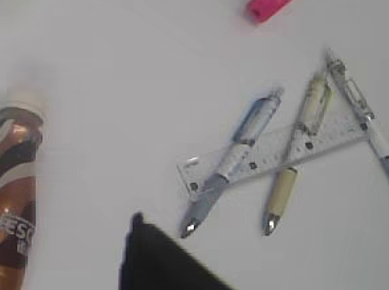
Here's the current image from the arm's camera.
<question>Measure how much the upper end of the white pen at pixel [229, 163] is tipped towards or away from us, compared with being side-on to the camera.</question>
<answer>28° away</answer>
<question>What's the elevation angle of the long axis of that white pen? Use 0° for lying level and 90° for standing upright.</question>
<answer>1°</answer>
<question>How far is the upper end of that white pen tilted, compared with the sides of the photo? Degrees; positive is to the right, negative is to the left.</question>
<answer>32</answer>
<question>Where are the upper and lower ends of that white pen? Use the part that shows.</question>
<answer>[278, 86] and [183, 237]</answer>
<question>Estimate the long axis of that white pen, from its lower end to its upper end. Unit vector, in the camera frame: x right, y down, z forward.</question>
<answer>(0.47, -0.75, 0.45)</answer>
